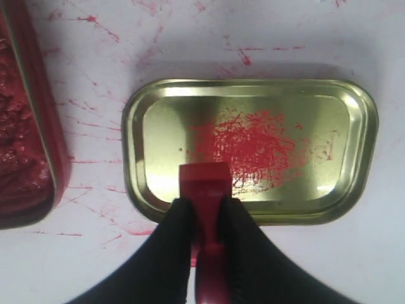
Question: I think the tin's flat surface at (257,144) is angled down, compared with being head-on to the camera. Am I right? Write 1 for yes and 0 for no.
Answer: 1

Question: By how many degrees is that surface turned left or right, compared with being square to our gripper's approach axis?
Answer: 3° right

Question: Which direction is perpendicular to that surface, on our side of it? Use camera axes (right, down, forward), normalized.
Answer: x=0.05, y=0.37, z=-0.93

